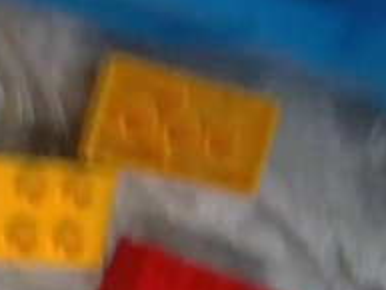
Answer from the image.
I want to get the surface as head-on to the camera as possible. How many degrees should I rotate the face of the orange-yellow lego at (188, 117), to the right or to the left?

turn it 37 degrees left

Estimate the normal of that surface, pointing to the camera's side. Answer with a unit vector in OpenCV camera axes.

(0.60, 0.17, -0.78)

